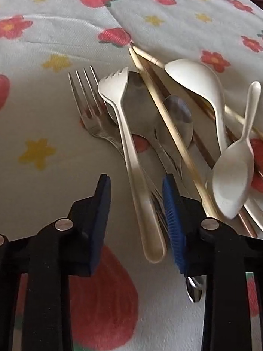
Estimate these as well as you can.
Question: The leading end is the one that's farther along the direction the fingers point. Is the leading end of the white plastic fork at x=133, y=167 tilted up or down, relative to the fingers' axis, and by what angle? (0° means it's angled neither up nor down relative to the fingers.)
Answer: 58 deg up

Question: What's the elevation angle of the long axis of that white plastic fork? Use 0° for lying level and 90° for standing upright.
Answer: 15 deg

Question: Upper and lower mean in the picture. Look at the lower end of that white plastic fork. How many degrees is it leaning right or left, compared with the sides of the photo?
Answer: 14 deg right

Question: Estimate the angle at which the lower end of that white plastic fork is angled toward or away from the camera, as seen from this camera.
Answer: 7 deg toward

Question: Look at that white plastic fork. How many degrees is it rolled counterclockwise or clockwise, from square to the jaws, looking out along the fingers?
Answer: 17 deg counterclockwise

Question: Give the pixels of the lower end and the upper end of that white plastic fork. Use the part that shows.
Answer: x=158, y=262 and x=109, y=71

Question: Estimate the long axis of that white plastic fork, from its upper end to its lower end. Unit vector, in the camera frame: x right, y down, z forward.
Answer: (0.24, 0.97, -0.07)

